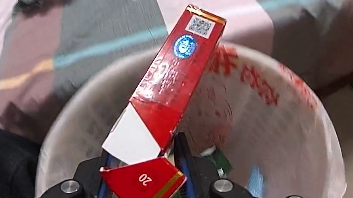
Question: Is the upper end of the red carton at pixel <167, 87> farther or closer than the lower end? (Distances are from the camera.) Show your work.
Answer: Ends: upper <210, 11>; lower <123, 162>
Axis, lower to upper (right, down, forward): (0.44, -0.81, 0.39)
Result: farther

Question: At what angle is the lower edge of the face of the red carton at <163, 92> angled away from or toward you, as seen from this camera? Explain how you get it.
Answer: Normal (right, down, forward): (-0.04, -0.45, -0.89)
Result: 28 degrees toward

